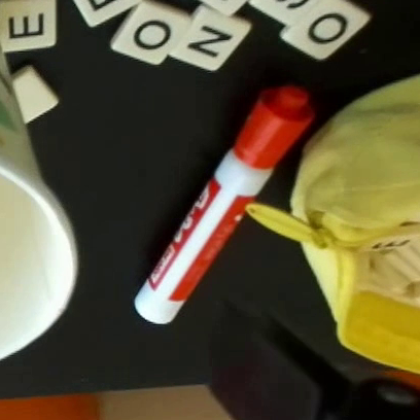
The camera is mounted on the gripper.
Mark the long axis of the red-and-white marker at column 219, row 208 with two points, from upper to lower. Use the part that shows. column 299, row 87 and column 145, row 319
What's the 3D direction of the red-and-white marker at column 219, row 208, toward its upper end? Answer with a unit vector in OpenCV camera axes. (0.41, -0.69, -0.59)
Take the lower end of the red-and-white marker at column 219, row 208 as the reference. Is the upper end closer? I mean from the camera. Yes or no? yes
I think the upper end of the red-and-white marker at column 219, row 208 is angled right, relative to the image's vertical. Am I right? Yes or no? yes
